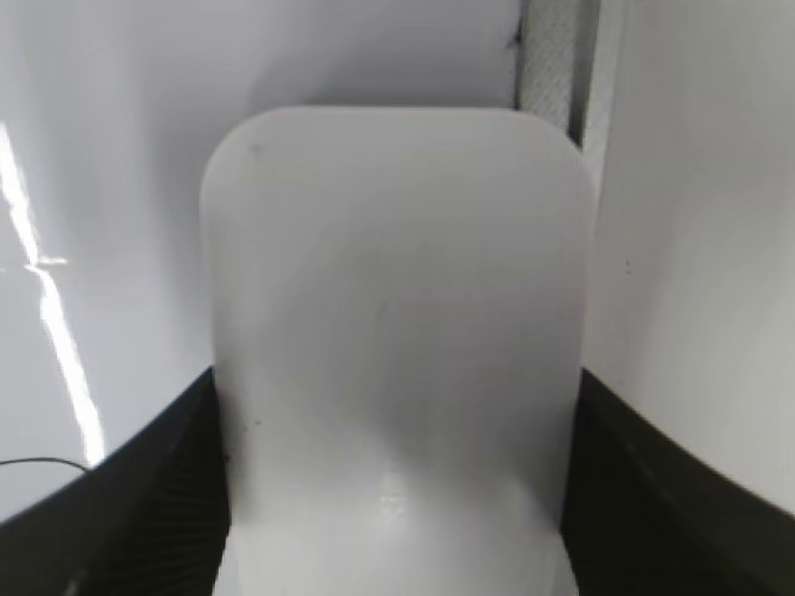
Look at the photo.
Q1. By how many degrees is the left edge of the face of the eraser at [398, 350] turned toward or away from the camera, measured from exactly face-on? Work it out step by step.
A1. Normal (right, down, forward): [0.00, 0.26, -0.96]
Result: 0 degrees

